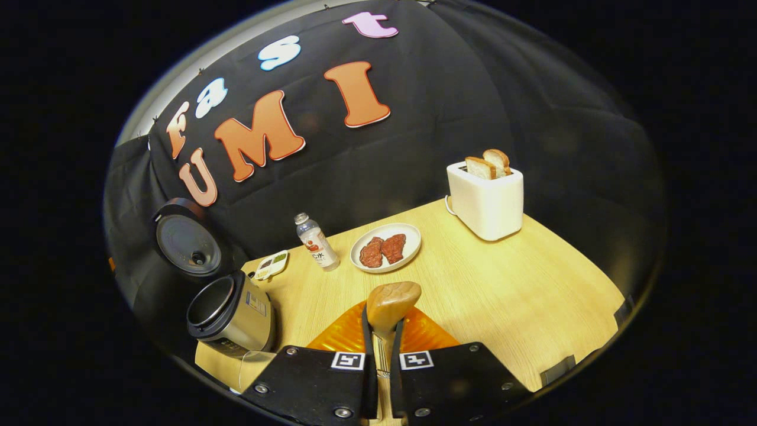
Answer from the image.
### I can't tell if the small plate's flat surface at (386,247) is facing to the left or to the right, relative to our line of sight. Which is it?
Left.

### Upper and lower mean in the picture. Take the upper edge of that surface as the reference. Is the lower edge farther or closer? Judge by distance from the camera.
Closer.

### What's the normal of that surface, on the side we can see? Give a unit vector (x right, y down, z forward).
x=-0.36, y=-0.83, z=-0.42

